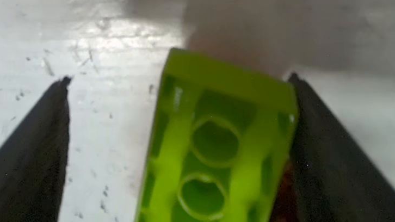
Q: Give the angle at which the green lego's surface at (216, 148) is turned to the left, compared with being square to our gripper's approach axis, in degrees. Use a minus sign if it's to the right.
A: 16
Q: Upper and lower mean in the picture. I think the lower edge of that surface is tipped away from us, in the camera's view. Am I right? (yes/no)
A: yes
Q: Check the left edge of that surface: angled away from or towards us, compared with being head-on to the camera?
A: away
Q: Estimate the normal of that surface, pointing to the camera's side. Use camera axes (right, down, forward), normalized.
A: [-0.23, 0.65, -0.73]
